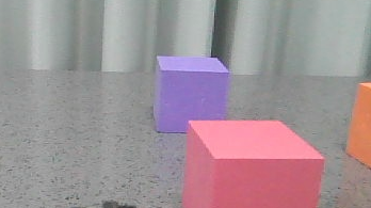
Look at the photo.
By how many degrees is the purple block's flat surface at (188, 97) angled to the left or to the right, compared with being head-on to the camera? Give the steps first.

Normal (right, down, forward): [0.14, 0.31, -0.94]
Result: 9° right

